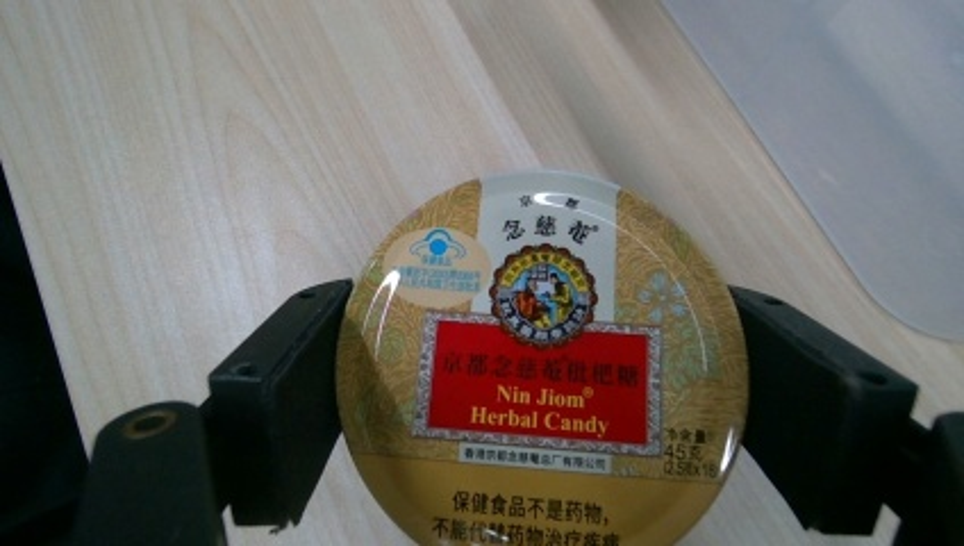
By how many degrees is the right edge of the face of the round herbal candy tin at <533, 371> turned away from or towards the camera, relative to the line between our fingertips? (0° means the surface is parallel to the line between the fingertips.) Towards by 4 deg.
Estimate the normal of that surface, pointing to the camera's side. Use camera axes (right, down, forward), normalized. (-0.06, -0.18, -0.98)
